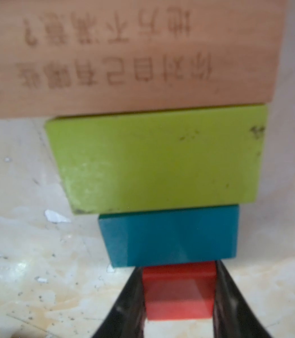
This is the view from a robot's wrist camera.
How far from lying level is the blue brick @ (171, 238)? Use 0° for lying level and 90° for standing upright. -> 0 degrees
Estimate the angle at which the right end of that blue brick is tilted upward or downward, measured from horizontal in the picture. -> up by 5 degrees
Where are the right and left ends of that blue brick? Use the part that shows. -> (242, 231) and (97, 245)
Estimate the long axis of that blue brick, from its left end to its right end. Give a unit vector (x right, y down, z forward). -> [0.98, -0.09, -0.17]
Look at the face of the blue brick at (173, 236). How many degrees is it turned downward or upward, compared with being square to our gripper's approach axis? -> up by 2 degrees
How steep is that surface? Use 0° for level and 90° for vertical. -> 0 degrees
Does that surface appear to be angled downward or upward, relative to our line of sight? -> down
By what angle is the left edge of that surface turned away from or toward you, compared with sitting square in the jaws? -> toward by 2 degrees
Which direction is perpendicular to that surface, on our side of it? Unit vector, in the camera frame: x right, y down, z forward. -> [-0.11, 0.45, -0.89]
